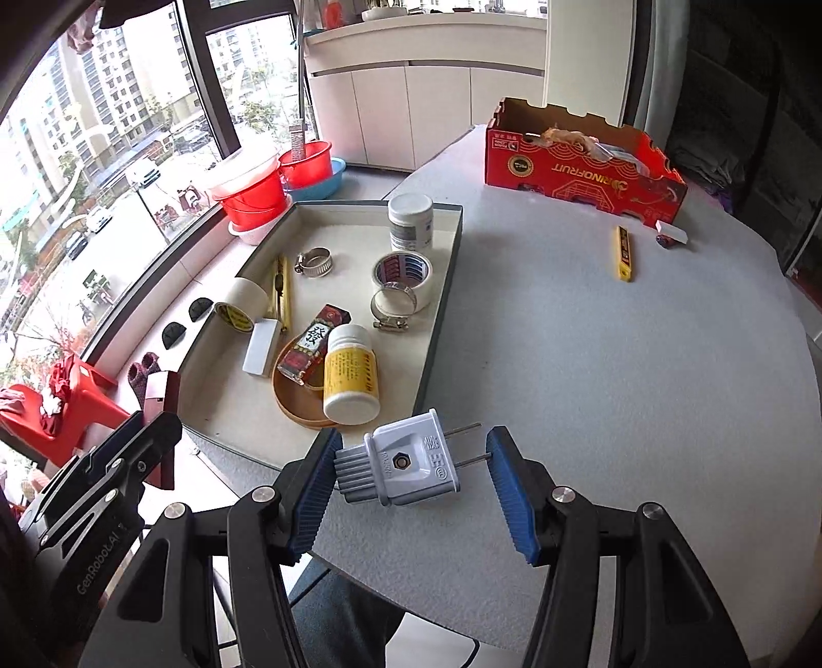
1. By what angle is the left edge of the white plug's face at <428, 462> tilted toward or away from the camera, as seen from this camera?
Away by 5°.
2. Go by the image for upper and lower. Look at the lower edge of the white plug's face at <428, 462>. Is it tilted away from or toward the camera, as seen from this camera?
Toward.
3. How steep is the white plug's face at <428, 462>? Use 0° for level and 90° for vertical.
4°.
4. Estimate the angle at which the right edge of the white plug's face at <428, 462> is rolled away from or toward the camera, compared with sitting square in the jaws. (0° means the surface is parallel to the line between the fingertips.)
Toward by 8°.
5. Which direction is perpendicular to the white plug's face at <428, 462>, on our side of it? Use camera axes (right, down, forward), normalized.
[-0.14, -0.58, -0.80]
